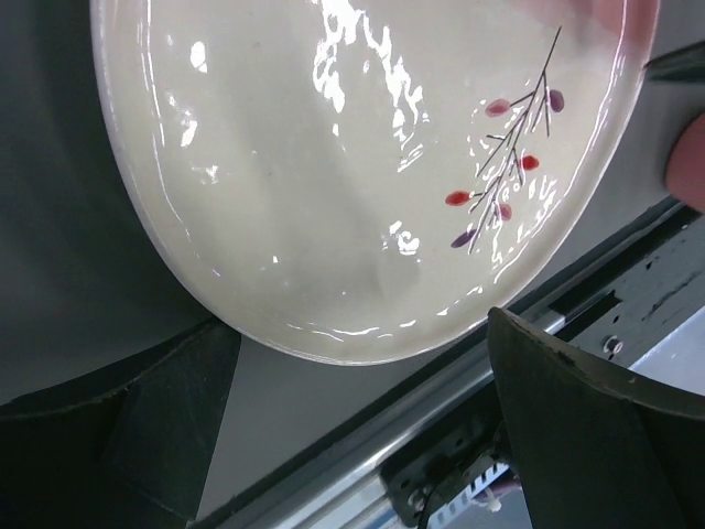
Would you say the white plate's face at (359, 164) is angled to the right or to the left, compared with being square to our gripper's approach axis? Right
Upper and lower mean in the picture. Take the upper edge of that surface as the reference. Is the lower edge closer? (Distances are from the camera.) No
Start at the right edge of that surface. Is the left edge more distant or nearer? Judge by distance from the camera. Nearer
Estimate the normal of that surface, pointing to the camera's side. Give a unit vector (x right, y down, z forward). (0.52, 0.43, -0.74)
